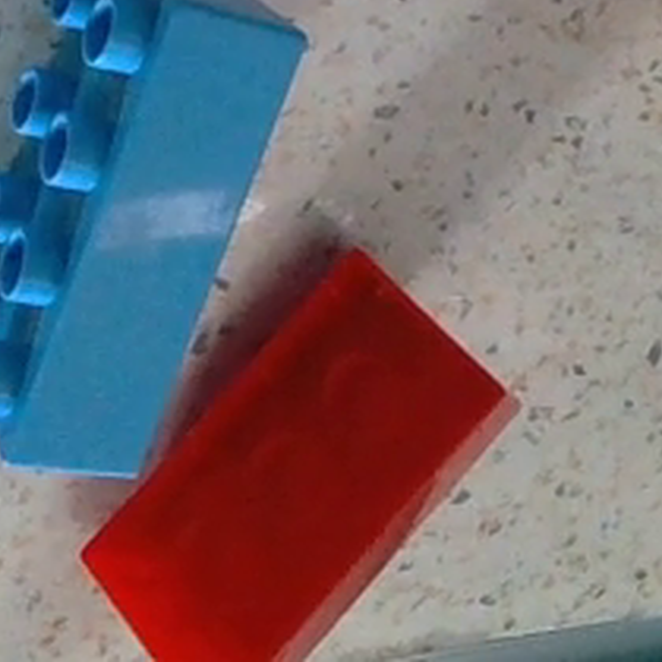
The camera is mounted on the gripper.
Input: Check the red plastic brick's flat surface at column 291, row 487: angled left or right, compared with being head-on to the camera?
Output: left
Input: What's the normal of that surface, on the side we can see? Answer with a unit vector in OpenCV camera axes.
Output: x=-0.31, y=-0.20, z=-0.93
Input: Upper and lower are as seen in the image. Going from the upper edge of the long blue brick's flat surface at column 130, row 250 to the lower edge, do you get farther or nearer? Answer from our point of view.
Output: farther
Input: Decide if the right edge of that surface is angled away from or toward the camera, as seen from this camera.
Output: away from the camera
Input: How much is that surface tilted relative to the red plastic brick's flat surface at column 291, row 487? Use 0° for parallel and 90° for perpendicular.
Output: 62 degrees
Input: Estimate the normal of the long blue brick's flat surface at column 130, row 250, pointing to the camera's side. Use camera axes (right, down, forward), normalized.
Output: x=0.42, y=0.50, z=-0.76
